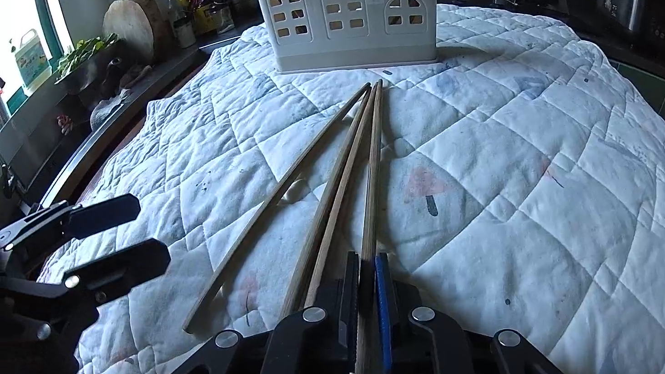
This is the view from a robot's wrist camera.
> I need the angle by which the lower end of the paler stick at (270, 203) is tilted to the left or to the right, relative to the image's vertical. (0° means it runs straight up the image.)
36° left.
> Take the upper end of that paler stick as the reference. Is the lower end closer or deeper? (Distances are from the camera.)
Closer.
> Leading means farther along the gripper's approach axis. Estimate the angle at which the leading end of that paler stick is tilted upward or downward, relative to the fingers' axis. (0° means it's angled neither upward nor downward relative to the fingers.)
38° up.
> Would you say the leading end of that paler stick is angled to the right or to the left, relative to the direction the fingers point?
Right.
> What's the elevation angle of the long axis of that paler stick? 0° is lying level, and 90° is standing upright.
0°.
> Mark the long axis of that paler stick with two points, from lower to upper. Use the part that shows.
(185, 331) and (367, 81)
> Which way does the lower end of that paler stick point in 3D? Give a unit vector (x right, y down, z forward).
[-0.46, 0.72, -0.53]
